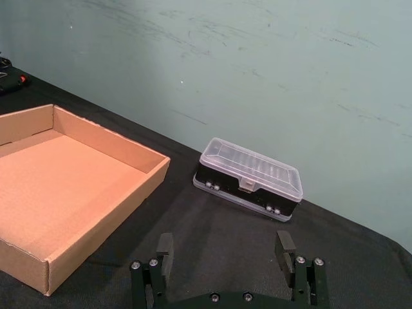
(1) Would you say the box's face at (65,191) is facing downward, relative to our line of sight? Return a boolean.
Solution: False
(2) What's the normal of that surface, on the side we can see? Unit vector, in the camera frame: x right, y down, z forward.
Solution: x=0.31, y=-0.84, z=-0.45
